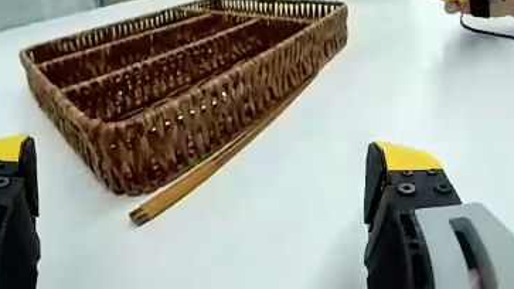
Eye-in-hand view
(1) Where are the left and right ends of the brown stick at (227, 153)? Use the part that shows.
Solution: (132, 220) and (315, 74)
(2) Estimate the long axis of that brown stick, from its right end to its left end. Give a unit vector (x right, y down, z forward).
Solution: x=-0.53, y=0.50, z=-0.68
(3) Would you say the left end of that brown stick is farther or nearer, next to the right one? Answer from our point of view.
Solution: Nearer.
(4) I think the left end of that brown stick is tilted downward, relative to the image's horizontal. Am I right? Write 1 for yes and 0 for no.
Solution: 1
